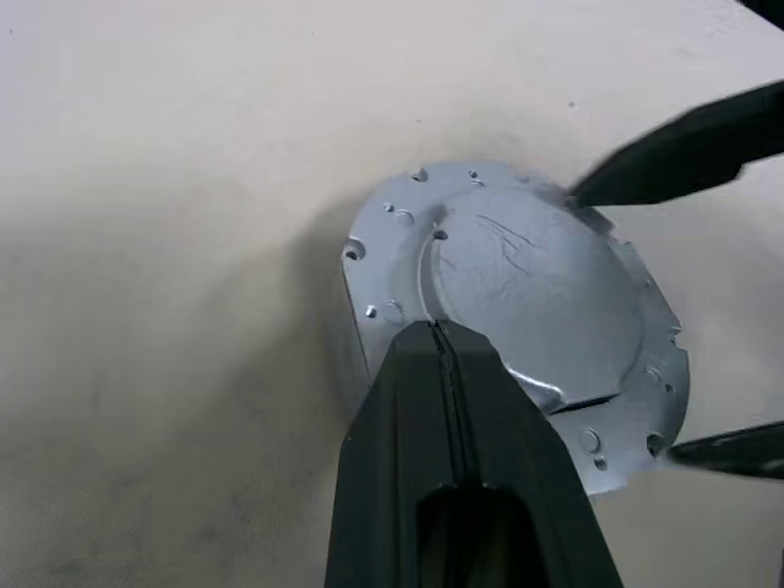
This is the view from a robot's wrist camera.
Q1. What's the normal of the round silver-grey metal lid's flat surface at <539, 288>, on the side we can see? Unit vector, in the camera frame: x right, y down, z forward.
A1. [0.23, -0.53, -0.82]

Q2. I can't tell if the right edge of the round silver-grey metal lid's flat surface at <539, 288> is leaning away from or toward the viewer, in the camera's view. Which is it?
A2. away

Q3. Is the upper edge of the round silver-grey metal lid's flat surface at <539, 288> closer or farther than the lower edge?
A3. farther

